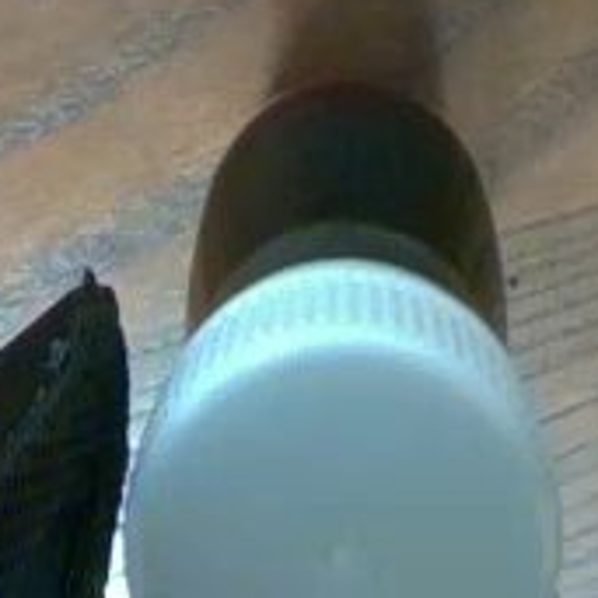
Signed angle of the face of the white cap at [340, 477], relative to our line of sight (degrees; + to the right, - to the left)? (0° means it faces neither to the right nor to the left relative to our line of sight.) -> 4
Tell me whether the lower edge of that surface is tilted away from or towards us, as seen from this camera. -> away
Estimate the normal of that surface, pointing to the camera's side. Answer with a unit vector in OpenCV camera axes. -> (0.02, 0.16, -0.99)
